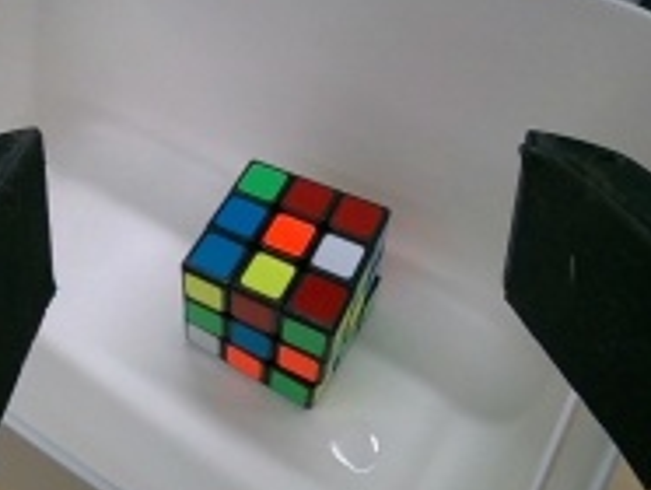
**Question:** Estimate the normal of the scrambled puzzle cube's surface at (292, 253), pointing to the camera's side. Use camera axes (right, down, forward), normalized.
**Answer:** (0.08, -0.57, -0.82)

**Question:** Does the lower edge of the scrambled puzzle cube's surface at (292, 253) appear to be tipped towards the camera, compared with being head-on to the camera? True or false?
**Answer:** true

